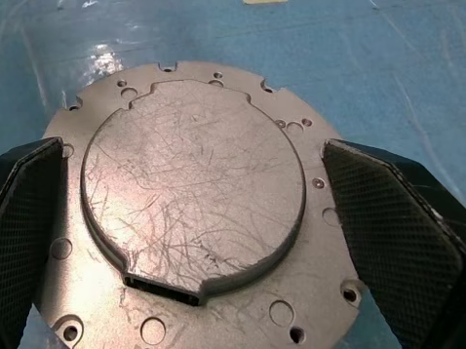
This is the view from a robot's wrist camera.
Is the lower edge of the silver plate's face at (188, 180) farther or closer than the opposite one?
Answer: closer
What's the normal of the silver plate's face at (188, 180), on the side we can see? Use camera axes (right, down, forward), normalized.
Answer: x=0.16, y=-0.54, z=-0.82
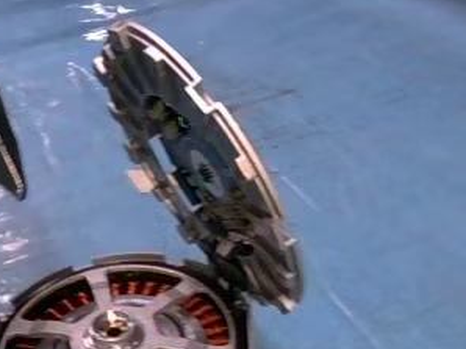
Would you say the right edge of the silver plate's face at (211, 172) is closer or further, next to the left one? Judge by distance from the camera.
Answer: closer
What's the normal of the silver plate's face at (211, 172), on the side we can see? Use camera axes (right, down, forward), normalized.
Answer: x=-0.75, y=0.53, z=-0.39
